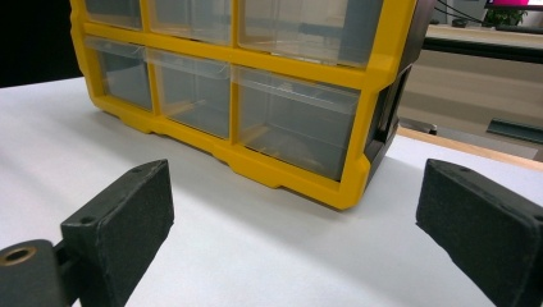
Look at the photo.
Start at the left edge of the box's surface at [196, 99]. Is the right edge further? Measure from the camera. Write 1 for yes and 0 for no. 0
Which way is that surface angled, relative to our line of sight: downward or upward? down
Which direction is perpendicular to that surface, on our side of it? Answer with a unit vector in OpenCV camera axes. (-0.53, 0.38, -0.76)
